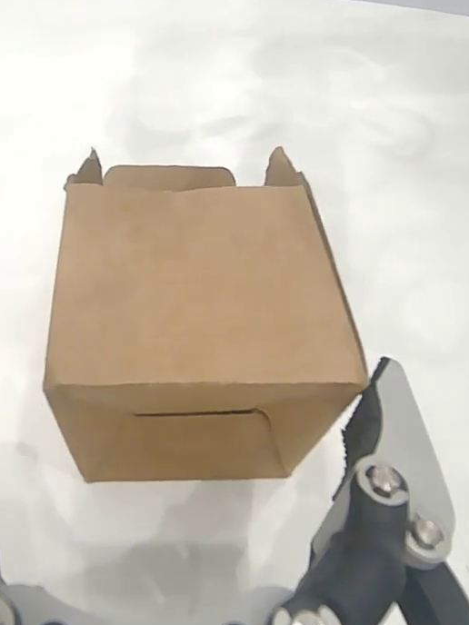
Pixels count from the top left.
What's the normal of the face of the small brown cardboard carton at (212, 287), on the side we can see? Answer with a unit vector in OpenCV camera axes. x=0.16, y=-0.59, z=-0.79
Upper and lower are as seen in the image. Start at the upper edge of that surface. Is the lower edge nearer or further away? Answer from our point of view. Nearer
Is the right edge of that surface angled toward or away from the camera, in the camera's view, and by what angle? 9 degrees away
